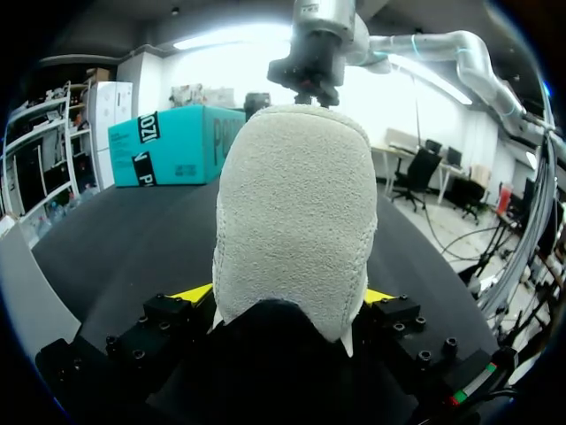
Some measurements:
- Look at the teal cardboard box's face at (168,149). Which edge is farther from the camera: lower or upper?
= lower
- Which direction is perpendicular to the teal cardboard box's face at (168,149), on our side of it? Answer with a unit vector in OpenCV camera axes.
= [0.02, 0.47, -0.88]
